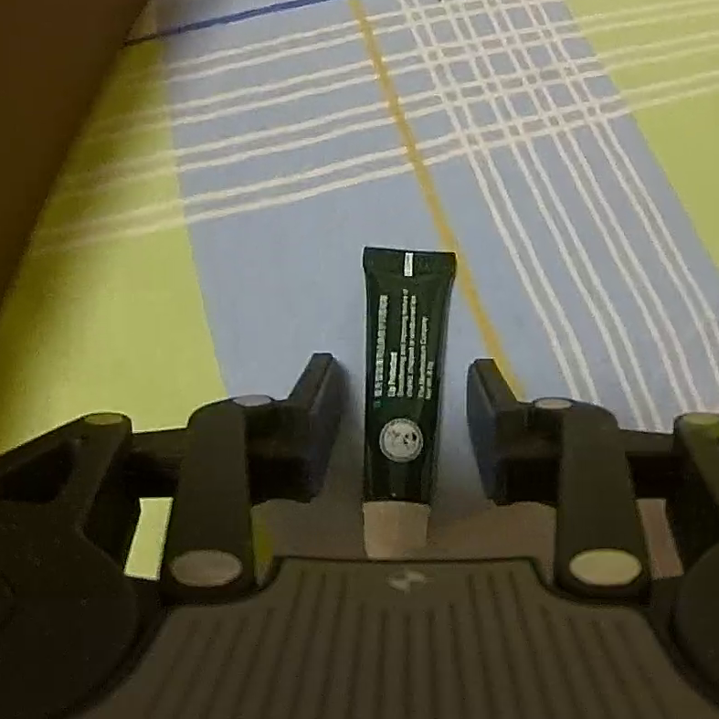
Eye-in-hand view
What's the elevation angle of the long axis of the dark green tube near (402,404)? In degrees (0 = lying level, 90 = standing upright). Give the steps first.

Ends: lower (397,558); upper (407,249)
Axis, upper to lower (right, down, forward): [-0.05, 0.97, -0.22]
Up: [0.02, -0.24, -0.97]
Result: 1°.

